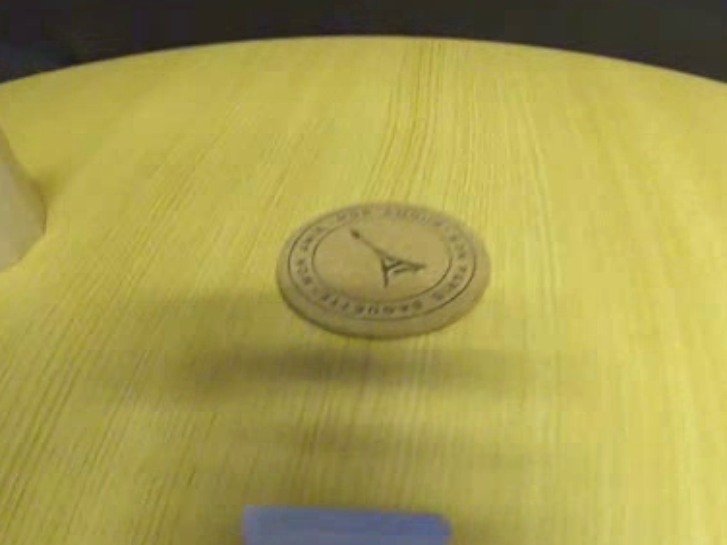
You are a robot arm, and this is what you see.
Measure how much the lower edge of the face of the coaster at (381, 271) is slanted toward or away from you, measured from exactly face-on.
toward me by 48 degrees
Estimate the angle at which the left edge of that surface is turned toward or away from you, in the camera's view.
away from me by 1 degree
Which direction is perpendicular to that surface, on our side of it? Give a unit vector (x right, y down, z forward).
x=-0.03, y=-0.74, z=-0.67
